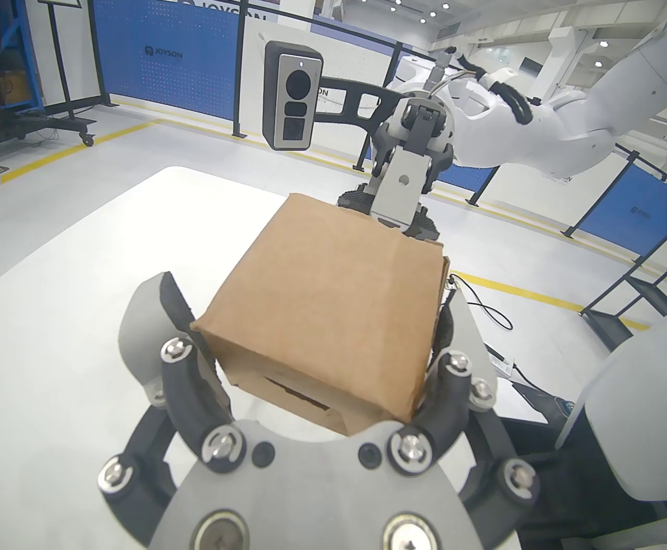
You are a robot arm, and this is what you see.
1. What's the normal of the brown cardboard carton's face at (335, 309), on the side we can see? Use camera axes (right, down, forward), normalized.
(0.10, -0.54, -0.83)
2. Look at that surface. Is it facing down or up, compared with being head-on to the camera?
Up.
